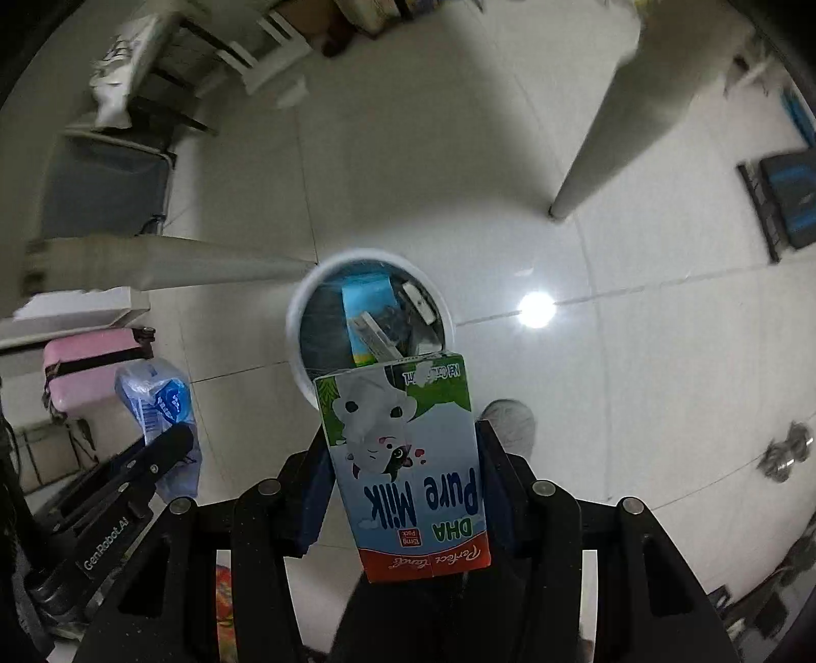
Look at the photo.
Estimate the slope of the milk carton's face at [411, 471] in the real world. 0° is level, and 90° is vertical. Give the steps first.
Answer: Normal (right, down, forward): x=-0.02, y=-0.13, z=-0.99
Up: x=-0.24, y=0.07, z=-0.97
Result: 17 deg.
